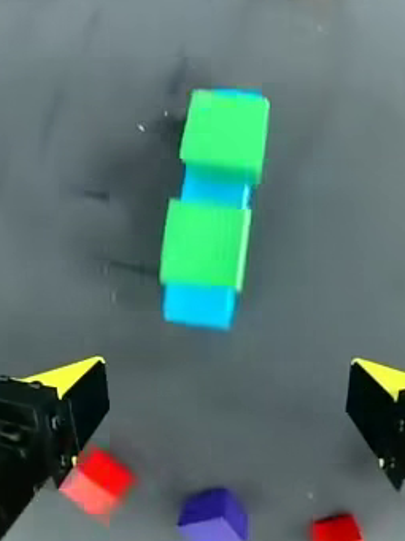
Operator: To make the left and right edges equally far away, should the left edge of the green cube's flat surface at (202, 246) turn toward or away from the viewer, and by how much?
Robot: Turn it toward the viewer by 8°.
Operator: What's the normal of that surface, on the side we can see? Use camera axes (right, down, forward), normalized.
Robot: x=-0.14, y=0.01, z=-0.99
